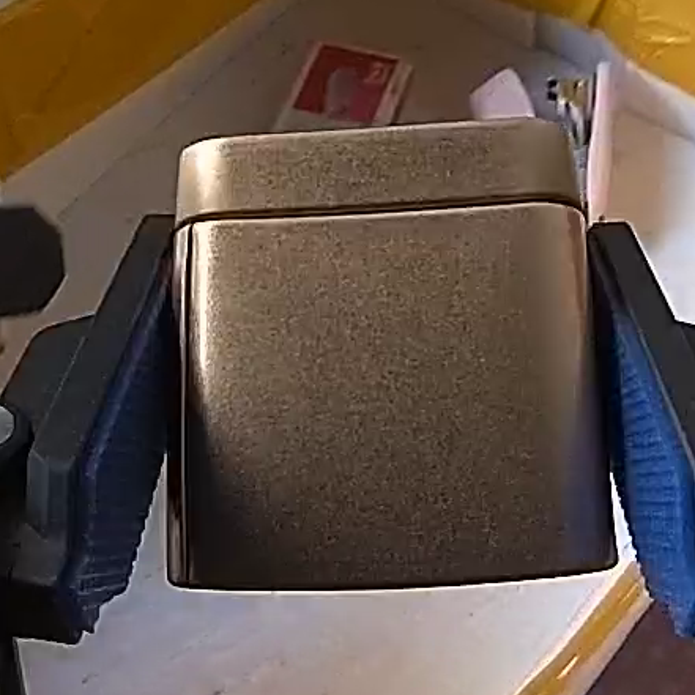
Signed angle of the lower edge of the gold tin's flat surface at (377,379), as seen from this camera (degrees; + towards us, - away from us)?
7
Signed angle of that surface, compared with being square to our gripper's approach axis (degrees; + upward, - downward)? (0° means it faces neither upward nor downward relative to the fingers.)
45
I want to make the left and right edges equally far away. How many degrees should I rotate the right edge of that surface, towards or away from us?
Turn it 6 deg away from us.
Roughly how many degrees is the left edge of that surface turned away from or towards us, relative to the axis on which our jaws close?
6 deg away from us.
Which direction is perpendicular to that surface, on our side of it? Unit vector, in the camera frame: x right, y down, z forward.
(-0.14, -0.15, -0.98)
